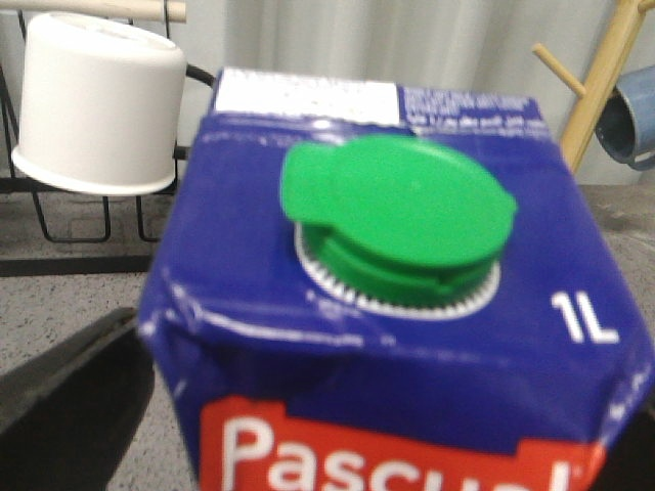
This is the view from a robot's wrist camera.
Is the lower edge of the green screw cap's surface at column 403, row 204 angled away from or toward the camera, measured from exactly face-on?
toward
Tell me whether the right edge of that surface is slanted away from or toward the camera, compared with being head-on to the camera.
away
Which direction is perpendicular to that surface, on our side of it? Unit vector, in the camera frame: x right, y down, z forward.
[0.12, -0.65, -0.75]
